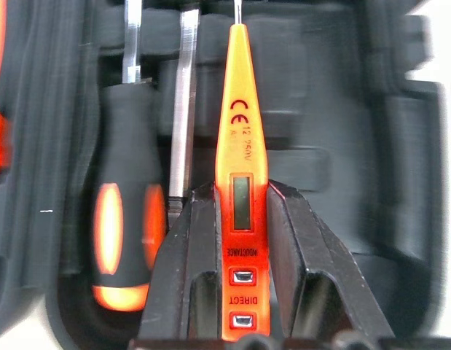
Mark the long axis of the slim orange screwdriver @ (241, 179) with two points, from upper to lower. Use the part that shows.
(236, 22) and (245, 339)
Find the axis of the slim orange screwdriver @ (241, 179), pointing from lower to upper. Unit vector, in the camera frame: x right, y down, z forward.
[-0.02, -0.99, 0.16]
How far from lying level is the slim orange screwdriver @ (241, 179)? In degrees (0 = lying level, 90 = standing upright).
1°
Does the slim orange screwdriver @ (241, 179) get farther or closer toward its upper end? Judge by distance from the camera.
farther
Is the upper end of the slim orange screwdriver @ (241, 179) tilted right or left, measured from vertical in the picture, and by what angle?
left by 2°
